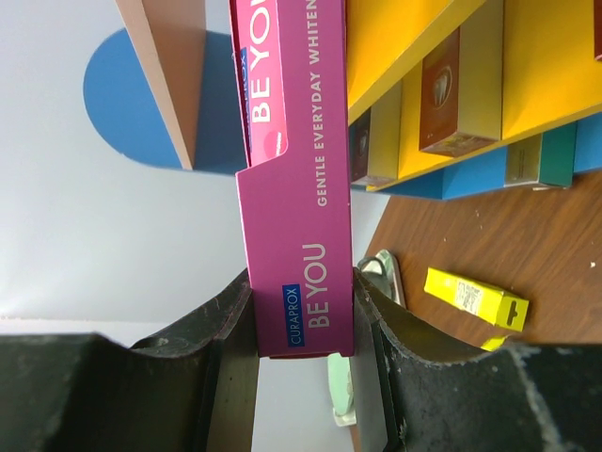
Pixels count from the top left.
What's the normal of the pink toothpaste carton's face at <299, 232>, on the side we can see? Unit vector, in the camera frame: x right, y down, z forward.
(0.01, 0.25, -0.97)
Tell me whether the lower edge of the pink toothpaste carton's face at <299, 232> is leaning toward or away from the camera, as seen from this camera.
away
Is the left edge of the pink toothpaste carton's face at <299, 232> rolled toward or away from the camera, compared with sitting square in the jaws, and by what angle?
toward by 2°
